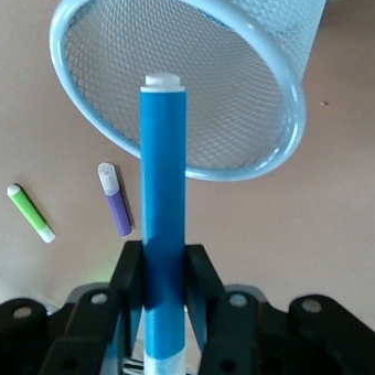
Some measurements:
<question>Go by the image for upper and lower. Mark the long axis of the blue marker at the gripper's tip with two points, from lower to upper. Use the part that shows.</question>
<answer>column 167, row 374 and column 162, row 73</answer>
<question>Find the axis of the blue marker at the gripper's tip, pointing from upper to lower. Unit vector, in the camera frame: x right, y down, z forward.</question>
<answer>(0.01, 0.95, 0.30)</answer>
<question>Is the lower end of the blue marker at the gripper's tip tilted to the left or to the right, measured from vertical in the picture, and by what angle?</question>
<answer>To the right by 1 degree.</answer>
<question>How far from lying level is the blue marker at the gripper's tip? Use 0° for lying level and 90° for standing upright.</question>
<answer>38 degrees.</answer>
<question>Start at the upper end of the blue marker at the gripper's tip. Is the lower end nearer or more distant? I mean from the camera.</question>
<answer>More distant.</answer>
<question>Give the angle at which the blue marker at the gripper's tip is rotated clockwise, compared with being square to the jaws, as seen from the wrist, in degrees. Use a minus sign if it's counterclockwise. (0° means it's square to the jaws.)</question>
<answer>0</answer>
